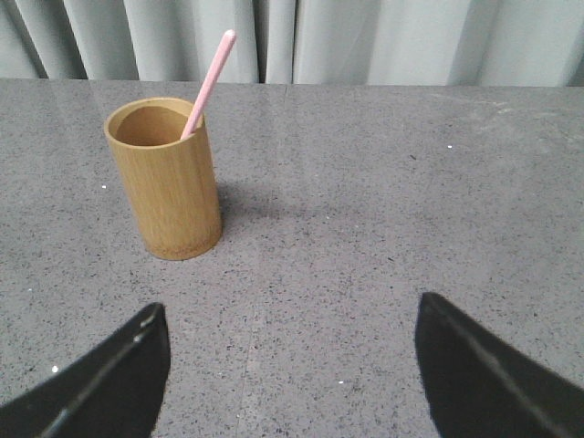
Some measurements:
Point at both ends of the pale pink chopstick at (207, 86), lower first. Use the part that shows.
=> (183, 140) and (232, 30)
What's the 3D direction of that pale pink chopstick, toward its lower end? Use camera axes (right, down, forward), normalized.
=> [-0.46, 0.52, 0.72]
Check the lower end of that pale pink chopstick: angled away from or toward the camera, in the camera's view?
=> Away.
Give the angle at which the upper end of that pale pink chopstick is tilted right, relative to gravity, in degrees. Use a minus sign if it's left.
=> 26
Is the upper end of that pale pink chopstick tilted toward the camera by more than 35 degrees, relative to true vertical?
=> Nope.
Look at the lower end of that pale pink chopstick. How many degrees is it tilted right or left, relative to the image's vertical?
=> Left by 24 degrees.
